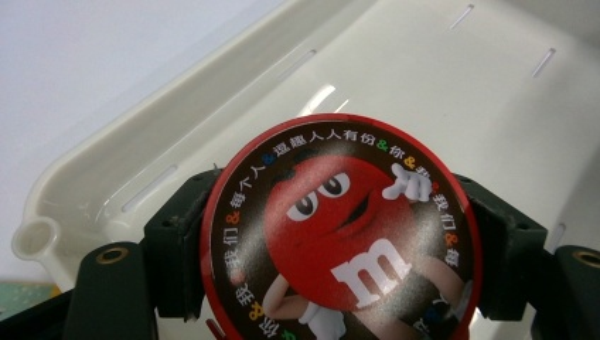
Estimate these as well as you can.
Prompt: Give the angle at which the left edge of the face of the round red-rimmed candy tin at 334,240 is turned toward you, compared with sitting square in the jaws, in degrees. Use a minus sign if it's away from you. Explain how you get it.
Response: Normal (right, down, forward): (0.03, -0.32, -0.95)
Line between the fingertips: (1.00, 0.00, 0.00)
Result: 2

